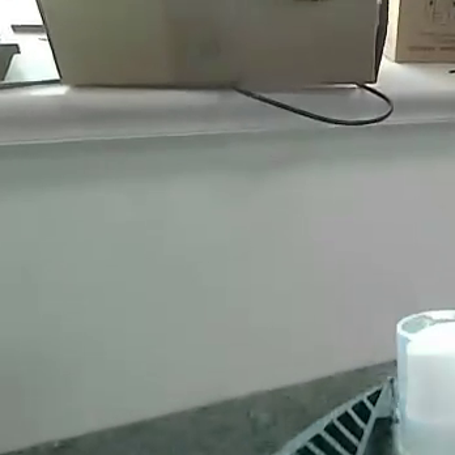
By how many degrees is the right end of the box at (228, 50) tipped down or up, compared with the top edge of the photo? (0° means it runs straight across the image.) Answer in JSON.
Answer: {"direction": "none", "degrees": 0}
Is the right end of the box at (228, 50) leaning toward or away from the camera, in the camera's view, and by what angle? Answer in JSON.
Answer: {"direction": "toward", "degrees": 2}
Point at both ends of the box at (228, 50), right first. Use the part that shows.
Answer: (385, 51) and (48, 52)
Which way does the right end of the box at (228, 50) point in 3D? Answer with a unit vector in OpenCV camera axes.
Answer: x=0.99, y=-0.08, z=-0.07
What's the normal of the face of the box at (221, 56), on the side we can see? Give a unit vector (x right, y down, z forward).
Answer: x=-0.01, y=0.56, z=-0.83
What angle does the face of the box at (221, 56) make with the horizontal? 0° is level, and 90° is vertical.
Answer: 80°
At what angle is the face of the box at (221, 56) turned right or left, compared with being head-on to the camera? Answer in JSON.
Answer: {"direction": "left", "degrees": 2}
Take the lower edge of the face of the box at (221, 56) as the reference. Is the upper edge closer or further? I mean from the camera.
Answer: closer
